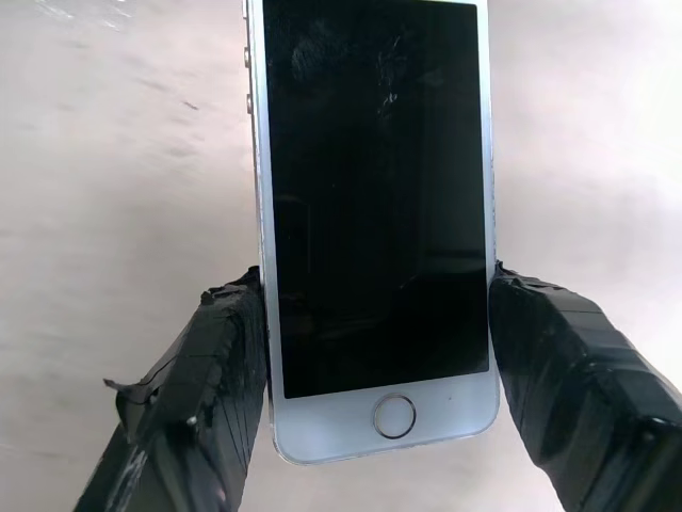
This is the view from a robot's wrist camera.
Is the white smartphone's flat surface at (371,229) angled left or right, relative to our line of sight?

right

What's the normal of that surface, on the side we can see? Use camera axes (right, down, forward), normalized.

x=0.21, y=0.04, z=-0.98

